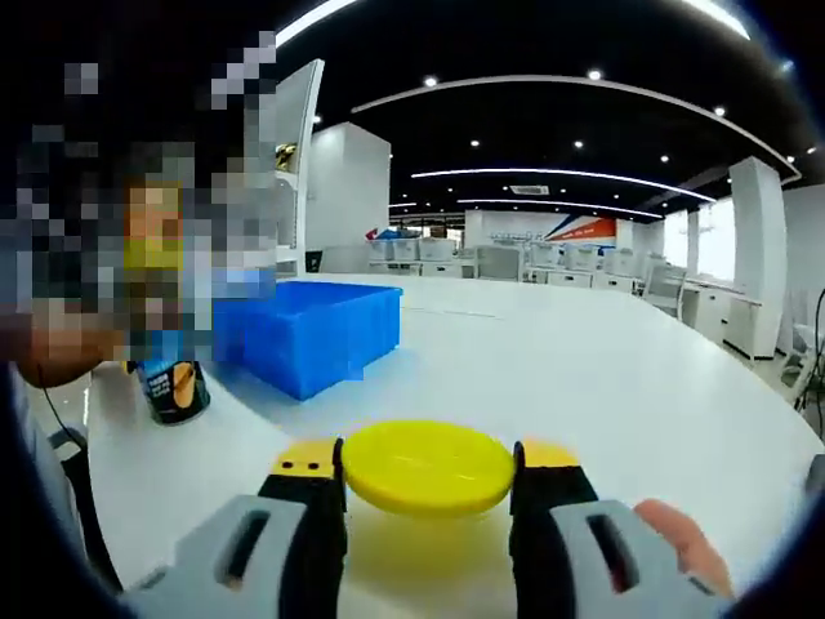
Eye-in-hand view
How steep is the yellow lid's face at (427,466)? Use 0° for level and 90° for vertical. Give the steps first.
Normal (right, down, forward): (0.05, -0.99, -0.12)
Up: (-0.01, -0.98, -0.21)
Result: 7 degrees
